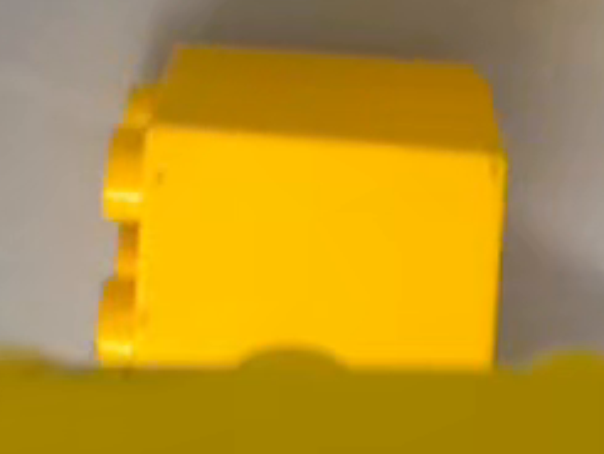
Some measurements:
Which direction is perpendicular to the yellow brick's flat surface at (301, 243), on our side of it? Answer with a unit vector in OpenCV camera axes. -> (0.07, 0.34, -0.94)
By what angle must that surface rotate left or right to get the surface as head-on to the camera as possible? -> Turn it left by 4°.
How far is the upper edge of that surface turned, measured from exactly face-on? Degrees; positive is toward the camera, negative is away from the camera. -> 20
